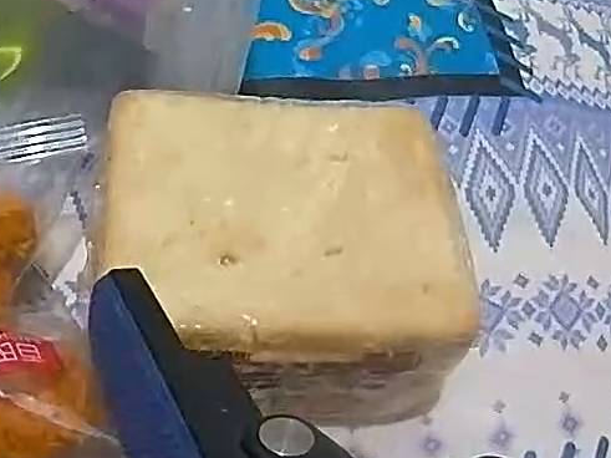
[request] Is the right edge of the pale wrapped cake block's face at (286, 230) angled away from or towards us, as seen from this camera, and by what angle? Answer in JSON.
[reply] {"direction": "away", "degrees": 18}
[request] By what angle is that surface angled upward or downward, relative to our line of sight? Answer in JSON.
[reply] {"direction": "up", "degrees": 33}
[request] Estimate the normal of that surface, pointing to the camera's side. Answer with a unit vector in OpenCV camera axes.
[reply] (0.28, -0.53, -0.80)
